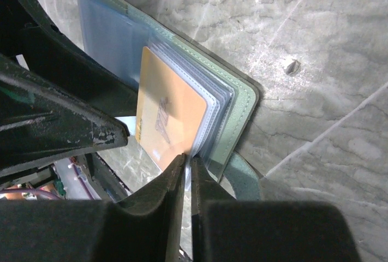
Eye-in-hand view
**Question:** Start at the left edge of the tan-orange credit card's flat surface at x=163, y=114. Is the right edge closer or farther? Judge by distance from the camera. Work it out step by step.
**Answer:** Normal (right, down, forward): (-0.72, 0.36, -0.60)
Result: closer

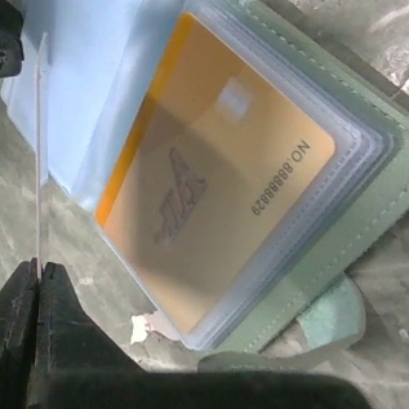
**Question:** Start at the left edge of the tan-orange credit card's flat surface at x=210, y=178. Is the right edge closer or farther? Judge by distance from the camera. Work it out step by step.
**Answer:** Normal (right, down, forward): (-0.66, 0.27, -0.70)
Result: closer

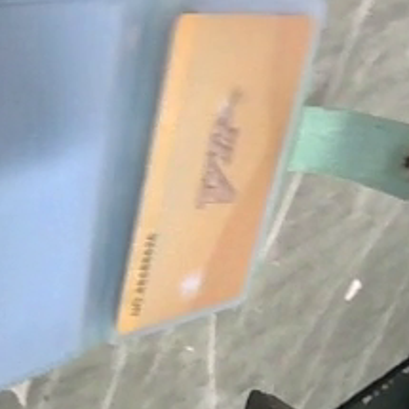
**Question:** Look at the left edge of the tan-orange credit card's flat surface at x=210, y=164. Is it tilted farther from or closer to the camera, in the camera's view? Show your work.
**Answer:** Normal (right, down, forward): (0.73, 0.38, -0.57)
Result: closer

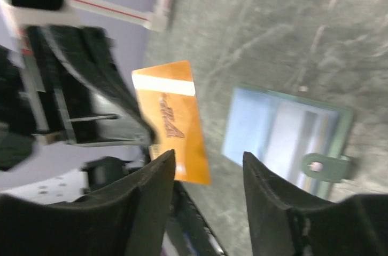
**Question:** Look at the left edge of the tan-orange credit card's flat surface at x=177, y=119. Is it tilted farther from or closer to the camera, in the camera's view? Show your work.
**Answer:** Normal (right, down, forward): (-0.60, 0.23, -0.77)
Result: farther

